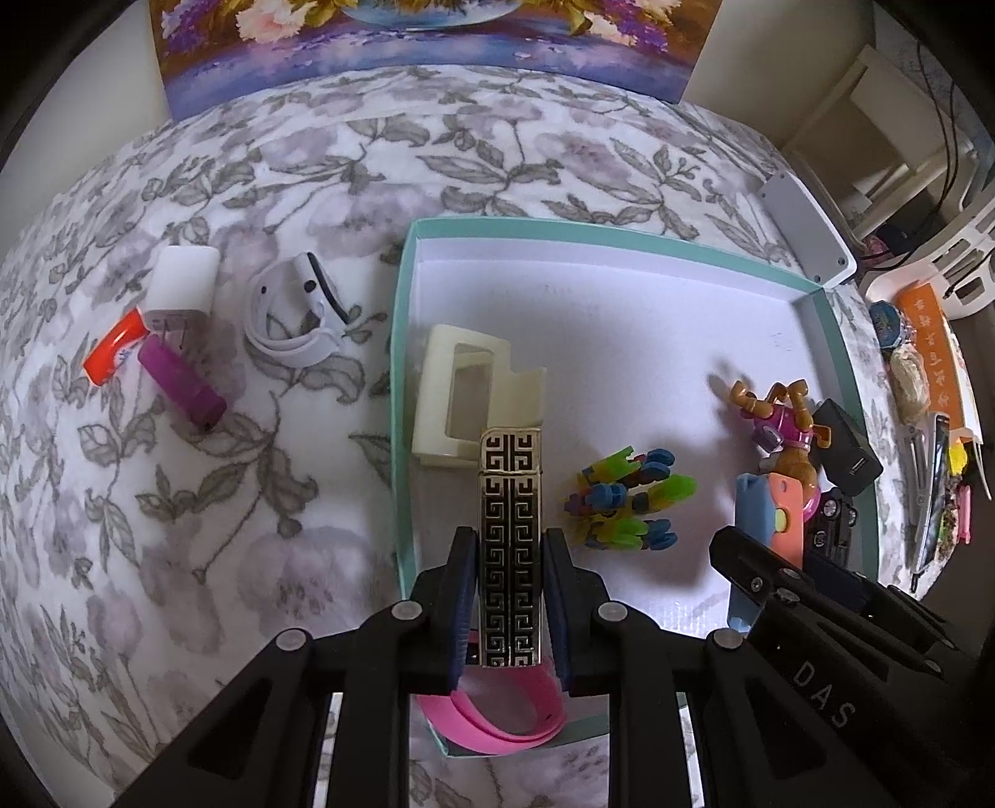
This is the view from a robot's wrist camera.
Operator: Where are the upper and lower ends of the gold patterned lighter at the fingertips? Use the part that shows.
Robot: (509, 427) and (511, 666)
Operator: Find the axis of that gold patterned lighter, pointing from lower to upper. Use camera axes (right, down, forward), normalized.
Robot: (0.00, -0.94, 0.33)
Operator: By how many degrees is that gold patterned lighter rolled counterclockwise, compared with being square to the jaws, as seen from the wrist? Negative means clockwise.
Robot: 1
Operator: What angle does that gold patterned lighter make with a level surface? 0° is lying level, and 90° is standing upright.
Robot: 2 deg.
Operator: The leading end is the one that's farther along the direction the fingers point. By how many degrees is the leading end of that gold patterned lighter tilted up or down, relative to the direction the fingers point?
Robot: 60 deg up.
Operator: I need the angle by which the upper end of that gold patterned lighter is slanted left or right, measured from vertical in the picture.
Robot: 0 deg.
